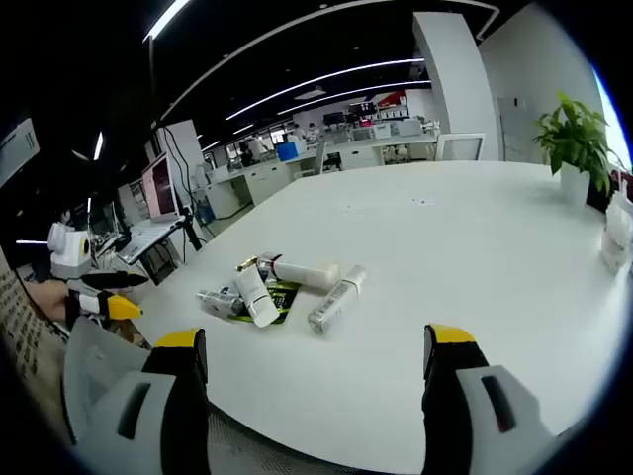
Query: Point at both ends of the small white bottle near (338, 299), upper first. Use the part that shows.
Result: (364, 268) and (311, 329)
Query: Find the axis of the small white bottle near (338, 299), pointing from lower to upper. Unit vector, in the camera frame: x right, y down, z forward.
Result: x=0.62, y=-0.49, z=0.61
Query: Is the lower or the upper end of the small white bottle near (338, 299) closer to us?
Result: lower
